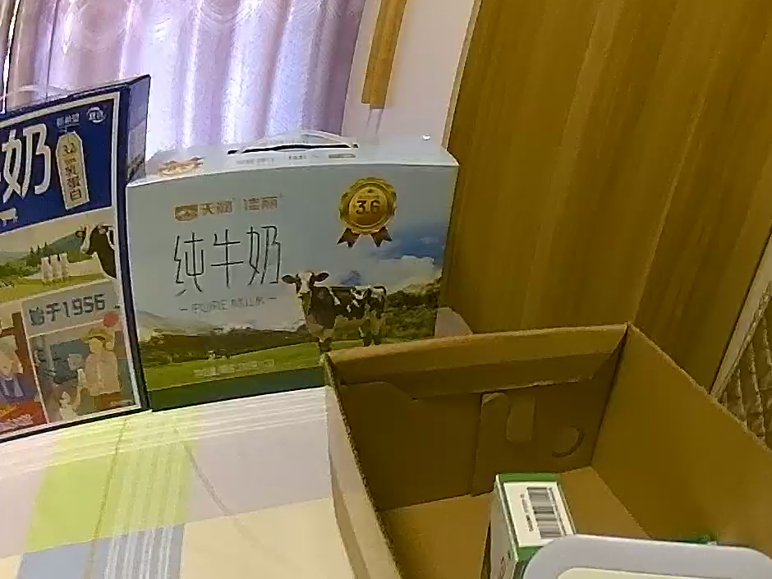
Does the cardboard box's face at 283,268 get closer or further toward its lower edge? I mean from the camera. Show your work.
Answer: Normal (right, down, forward): x=0.16, y=0.38, z=-0.91
Result: further
